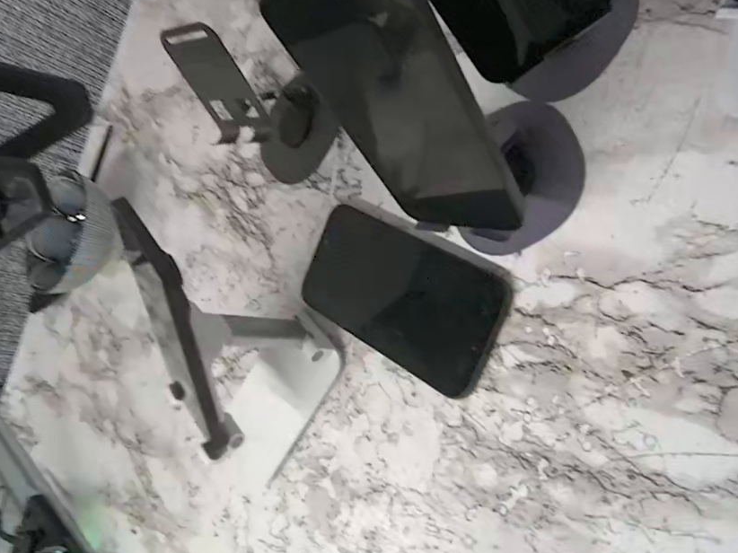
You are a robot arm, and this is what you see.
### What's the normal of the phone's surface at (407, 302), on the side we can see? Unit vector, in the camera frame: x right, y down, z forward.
x=-0.59, y=-0.19, z=-0.78

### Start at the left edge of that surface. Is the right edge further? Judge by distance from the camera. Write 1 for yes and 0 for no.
0

